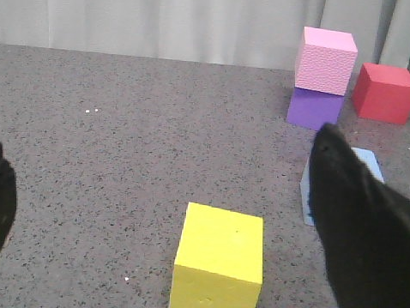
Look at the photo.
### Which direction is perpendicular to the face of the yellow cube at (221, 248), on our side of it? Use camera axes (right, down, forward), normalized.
[0.13, -0.79, -0.60]

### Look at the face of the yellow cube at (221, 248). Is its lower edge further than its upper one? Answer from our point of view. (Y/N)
N

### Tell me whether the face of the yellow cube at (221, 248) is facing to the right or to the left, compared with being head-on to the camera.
Right

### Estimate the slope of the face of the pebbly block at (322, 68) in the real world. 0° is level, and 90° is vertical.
89°

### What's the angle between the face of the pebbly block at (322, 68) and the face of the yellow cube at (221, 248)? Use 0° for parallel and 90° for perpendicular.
89°

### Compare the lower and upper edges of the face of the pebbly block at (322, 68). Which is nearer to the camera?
Upper

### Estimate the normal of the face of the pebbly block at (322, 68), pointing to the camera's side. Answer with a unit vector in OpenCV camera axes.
[-0.24, 0.58, -0.78]

